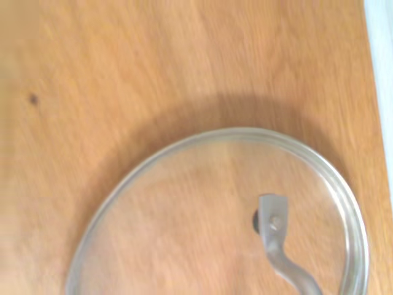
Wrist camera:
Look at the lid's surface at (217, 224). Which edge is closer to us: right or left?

Left

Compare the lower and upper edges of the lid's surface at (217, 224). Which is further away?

Lower

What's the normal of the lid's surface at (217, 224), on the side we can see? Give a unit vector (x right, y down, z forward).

(0.35, 0.08, -0.93)

